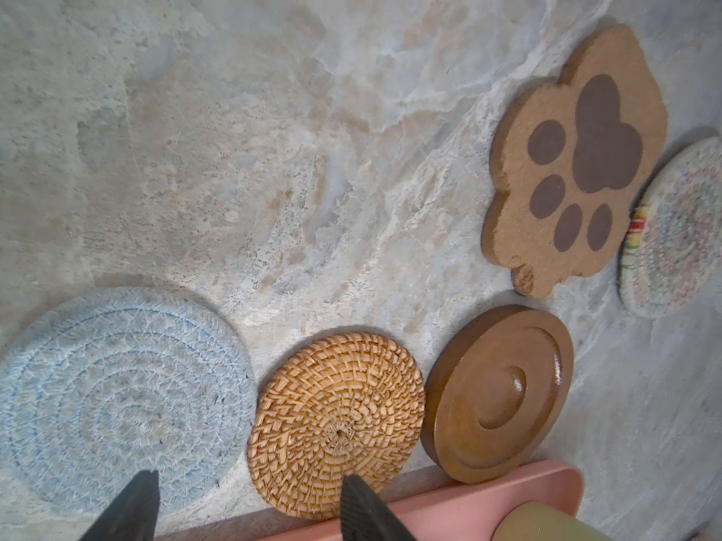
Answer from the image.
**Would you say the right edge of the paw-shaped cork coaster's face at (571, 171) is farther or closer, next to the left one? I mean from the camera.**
farther

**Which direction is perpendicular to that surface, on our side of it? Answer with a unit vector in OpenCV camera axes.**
x=0.56, y=0.18, z=-0.81

